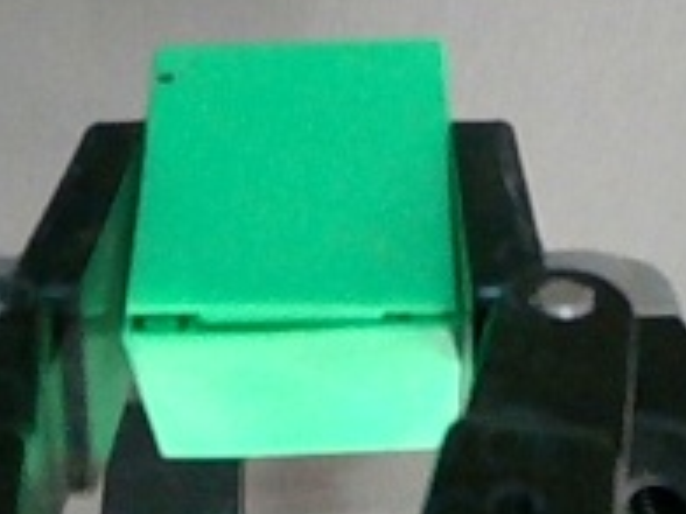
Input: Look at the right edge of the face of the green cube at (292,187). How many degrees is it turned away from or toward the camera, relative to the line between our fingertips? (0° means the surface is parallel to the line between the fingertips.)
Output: 1 deg away.
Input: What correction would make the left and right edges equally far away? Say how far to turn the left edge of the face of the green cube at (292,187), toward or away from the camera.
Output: Turn it 4 deg toward the camera.
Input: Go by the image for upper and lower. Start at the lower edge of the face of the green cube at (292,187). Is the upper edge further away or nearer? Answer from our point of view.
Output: Further away.
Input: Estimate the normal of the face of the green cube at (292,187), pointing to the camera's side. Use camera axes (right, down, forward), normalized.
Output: (-0.03, -0.51, -0.86)
